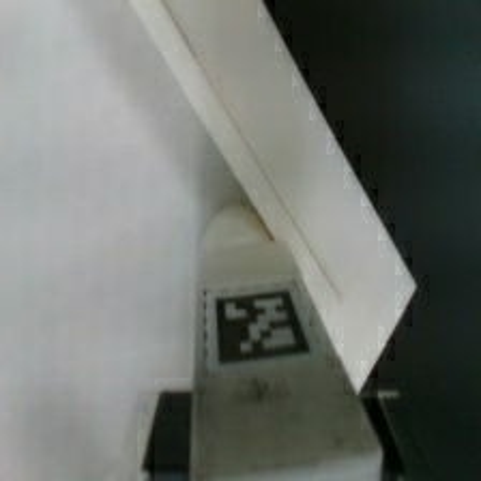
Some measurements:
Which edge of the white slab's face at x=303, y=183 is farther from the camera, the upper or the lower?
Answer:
The lower edge
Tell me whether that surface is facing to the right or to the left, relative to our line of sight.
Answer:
To the right
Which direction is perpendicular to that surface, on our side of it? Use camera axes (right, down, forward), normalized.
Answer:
[0.11, 0.25, -0.96]
